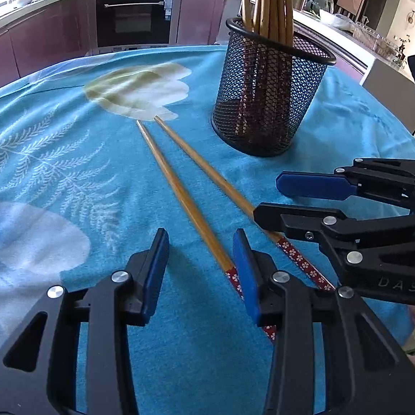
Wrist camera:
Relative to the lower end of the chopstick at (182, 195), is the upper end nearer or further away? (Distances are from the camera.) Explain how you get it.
Ends: upper (137, 120); lower (230, 270)
Axis, lower to upper (right, down, forward): (-0.52, -0.77, 0.37)
Result: Further away
